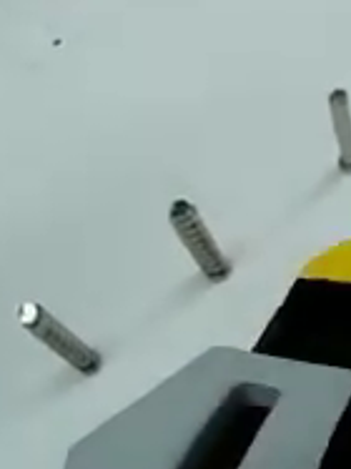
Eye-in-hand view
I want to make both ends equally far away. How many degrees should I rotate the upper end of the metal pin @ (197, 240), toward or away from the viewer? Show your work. Ends: upper (174, 201); lower (222, 278)
Axis, lower to upper (right, down, forward): x=-0.36, y=-0.57, z=-0.74
Result: Turn it 50 deg away from the viewer.
